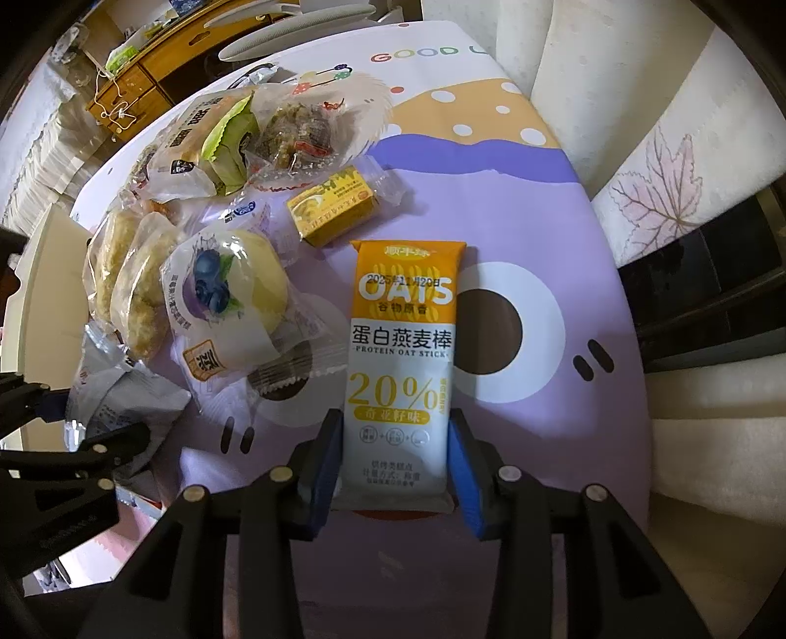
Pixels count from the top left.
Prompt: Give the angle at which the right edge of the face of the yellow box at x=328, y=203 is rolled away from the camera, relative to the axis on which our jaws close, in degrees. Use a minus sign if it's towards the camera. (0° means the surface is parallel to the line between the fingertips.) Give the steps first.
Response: Normal (right, down, forward): [-0.13, -0.12, -0.98]
Line between the fingertips: [1.00, 0.00, 0.00]
Result: -7

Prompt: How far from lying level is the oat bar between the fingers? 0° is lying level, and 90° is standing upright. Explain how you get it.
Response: Ends: lower x=388, y=517; upper x=411, y=236
Axis, upper to lower (right, down, forward): [-0.08, 0.97, -0.21]
Up: [-0.12, -0.23, -0.97]
Result: 0 deg

